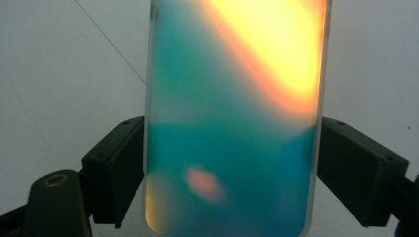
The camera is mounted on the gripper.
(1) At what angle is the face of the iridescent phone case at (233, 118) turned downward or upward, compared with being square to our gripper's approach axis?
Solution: 12° up
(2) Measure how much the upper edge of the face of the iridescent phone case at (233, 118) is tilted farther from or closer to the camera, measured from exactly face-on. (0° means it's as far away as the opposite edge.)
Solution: 6° closer
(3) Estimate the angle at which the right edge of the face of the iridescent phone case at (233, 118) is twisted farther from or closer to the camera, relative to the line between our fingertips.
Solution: 1° closer
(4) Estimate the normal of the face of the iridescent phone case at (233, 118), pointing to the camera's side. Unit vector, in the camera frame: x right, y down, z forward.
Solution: x=-0.01, y=0.10, z=-1.00
